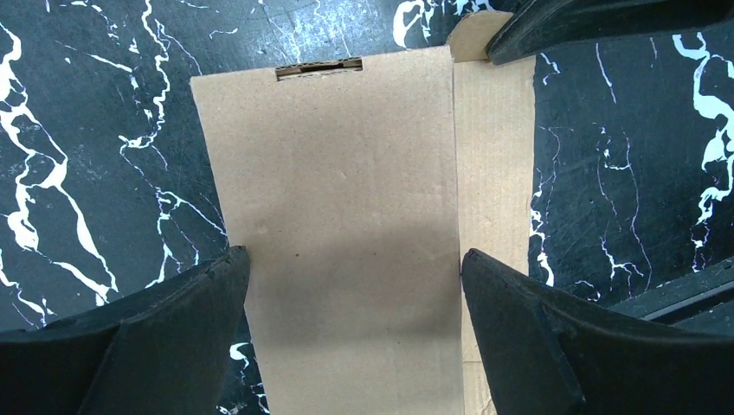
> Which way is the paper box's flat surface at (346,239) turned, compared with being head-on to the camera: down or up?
Down
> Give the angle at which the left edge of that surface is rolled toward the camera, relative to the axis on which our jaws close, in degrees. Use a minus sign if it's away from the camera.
0
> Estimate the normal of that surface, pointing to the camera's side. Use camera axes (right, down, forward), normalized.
x=0.01, y=0.30, z=-0.95
